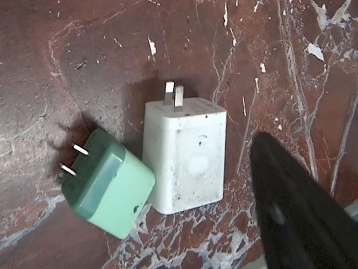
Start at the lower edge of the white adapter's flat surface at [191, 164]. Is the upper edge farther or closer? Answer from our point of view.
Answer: closer
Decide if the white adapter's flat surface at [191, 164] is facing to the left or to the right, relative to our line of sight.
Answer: to the right
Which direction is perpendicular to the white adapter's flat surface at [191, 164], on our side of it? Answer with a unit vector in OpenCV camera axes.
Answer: (0.56, 0.34, -0.76)
